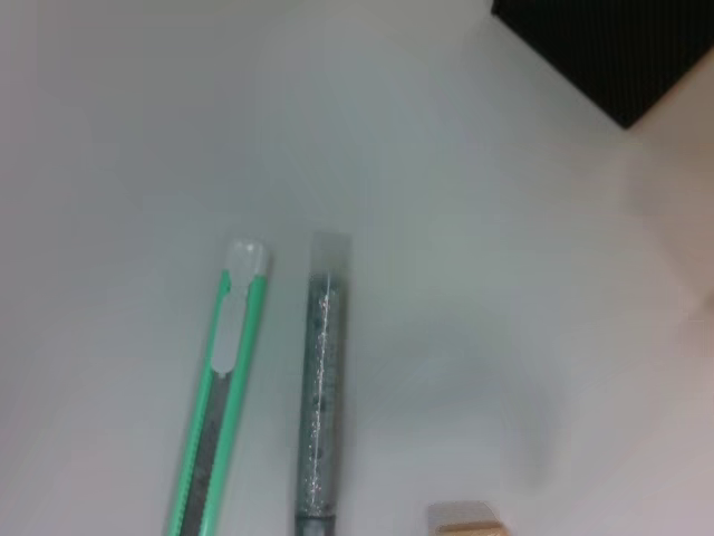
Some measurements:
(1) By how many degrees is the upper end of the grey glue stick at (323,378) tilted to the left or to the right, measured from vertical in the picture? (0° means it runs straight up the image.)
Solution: right by 3 deg
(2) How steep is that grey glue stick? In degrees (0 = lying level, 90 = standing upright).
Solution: 5 deg
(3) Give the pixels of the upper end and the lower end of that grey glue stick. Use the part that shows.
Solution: (329,233) and (316,535)
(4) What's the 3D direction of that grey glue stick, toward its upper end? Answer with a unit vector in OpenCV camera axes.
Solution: x=0.03, y=-0.96, z=0.27
